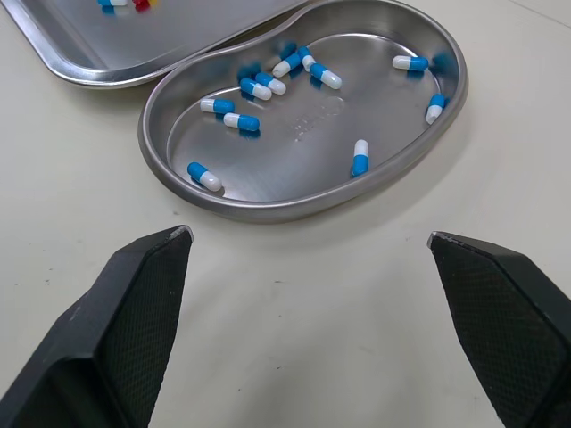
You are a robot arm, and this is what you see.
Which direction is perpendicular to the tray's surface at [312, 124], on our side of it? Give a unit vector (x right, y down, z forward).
(-0.02, -0.47, -0.88)
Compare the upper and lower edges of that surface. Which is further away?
the upper edge
